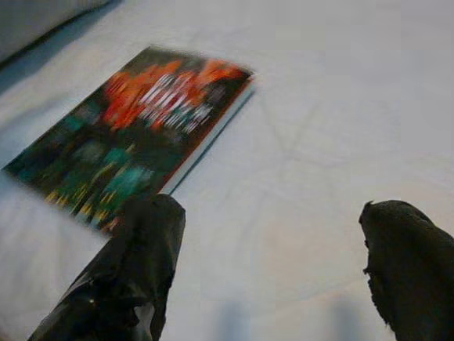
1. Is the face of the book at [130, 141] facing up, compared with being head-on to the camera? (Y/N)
Y
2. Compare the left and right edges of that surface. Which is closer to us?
The right edge
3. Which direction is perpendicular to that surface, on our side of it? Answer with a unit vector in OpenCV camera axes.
x=-0.18, y=-0.57, z=-0.80
